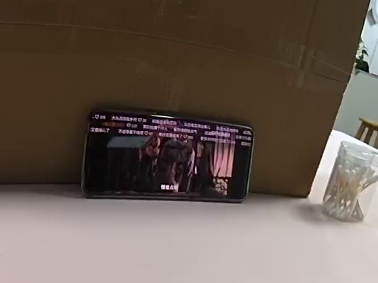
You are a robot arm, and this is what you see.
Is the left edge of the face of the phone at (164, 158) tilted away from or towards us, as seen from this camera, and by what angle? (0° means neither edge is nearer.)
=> Towards us by 16 degrees.
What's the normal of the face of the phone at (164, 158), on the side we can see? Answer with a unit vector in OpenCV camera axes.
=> (0.33, -0.02, -0.94)
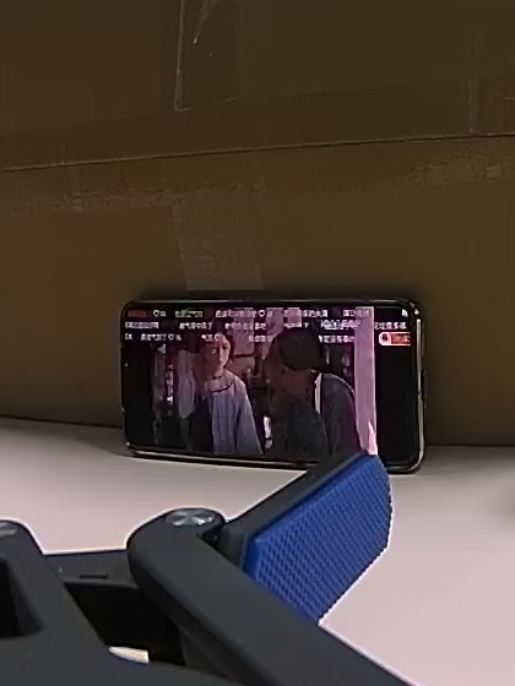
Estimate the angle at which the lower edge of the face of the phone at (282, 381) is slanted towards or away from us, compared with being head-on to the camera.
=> Away from us by 2 degrees.
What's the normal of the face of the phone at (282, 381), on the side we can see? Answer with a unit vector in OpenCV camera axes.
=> (-0.48, 0.00, -0.88)
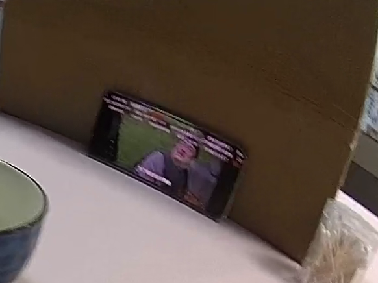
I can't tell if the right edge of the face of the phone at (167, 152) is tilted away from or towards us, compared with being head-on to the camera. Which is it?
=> Towards us.
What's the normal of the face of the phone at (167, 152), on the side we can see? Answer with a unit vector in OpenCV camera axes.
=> (-0.18, -0.16, -0.97)
